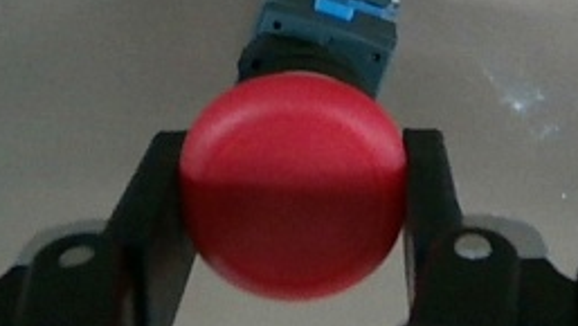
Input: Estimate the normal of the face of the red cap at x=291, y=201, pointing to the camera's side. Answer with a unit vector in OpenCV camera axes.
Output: [-0.04, 0.43, -0.90]
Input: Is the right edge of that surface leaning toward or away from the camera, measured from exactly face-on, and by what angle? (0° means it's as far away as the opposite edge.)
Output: toward by 3 degrees
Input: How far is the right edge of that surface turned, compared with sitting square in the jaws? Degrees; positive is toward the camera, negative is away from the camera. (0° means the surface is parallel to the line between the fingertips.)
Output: -1
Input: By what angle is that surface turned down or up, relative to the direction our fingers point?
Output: down by 1 degree
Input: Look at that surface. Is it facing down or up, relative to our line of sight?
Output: down
